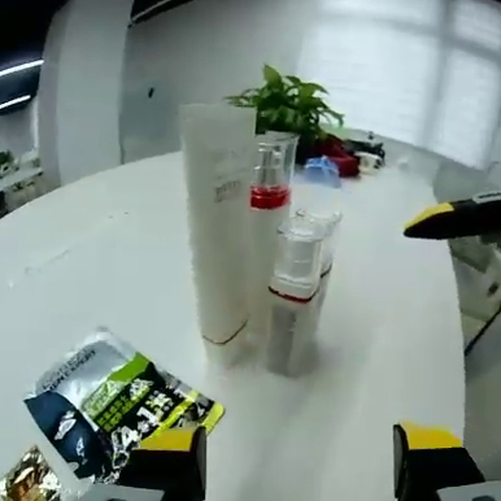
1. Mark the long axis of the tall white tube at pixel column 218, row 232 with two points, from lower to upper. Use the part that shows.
column 226, row 364 and column 223, row 102
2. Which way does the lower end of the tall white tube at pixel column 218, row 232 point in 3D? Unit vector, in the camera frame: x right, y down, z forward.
[-0.03, 0.89, 0.46]
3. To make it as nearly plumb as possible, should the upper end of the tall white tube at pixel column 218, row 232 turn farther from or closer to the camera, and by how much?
turn it closer to the camera by 1 degree
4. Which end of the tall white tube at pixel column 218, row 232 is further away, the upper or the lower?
the lower end
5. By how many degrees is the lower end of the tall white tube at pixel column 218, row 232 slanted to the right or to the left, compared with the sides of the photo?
to the right by 1 degree
